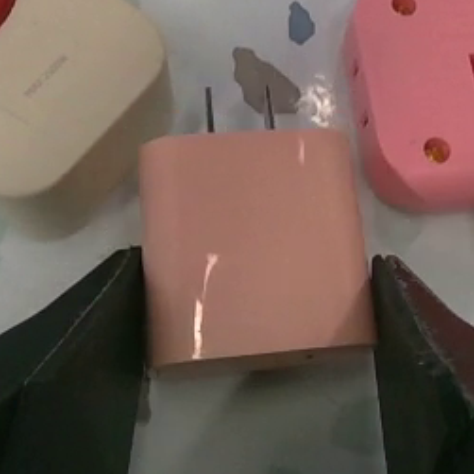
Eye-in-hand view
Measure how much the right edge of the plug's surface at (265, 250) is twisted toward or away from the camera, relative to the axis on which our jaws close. away by 8°
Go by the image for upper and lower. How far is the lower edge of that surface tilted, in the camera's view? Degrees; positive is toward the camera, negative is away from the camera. 15
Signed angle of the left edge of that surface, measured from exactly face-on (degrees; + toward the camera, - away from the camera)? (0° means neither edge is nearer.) 6
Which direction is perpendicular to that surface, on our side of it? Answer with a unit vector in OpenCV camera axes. x=0.07, y=-0.27, z=-0.96
